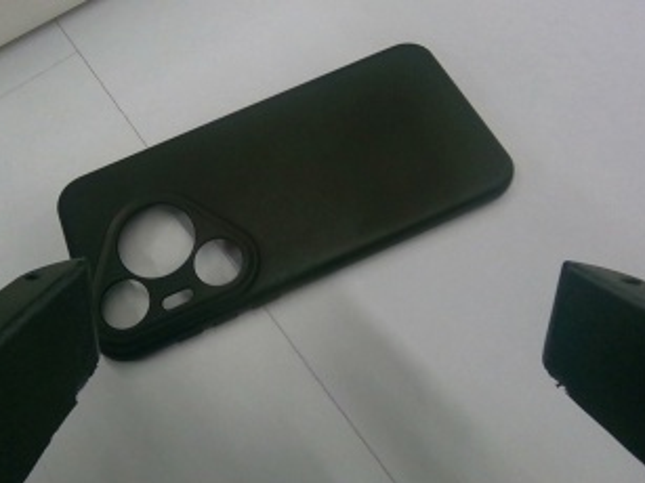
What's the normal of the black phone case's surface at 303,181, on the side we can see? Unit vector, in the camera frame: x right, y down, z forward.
(0.01, -0.37, -0.93)
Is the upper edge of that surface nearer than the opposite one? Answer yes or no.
No.
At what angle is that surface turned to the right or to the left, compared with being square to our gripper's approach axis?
Left by 6°.
